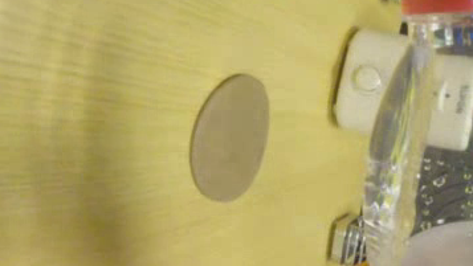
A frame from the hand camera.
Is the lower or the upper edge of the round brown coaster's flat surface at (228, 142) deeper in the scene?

lower

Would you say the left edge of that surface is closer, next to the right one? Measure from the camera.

yes

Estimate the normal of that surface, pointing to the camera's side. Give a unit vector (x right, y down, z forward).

(0.80, 0.14, -0.58)

